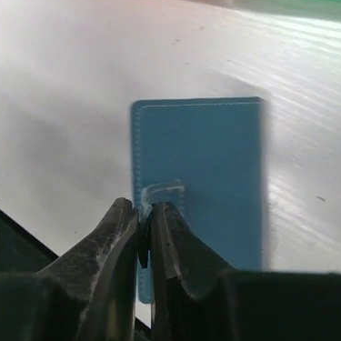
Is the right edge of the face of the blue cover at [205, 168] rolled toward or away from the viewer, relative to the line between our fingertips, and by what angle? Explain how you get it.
Normal (right, down, forward): x=0.55, y=0.03, z=-0.83
Line between the fingertips: x=1.00, y=0.01, z=0.05
Result: away by 31 degrees
